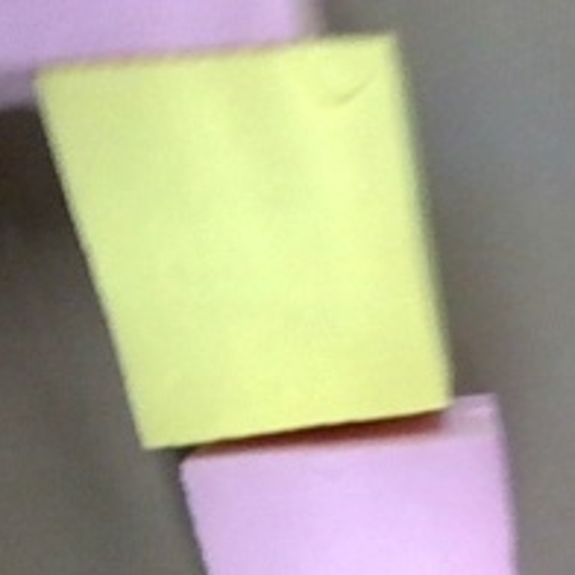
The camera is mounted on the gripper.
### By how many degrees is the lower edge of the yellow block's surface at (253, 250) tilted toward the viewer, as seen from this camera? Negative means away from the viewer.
-1

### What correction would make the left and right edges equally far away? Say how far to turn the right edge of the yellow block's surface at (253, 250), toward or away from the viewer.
turn it 8 deg away from the viewer

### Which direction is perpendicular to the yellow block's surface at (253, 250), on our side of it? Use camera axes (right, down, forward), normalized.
(-0.12, 0.05, -0.99)

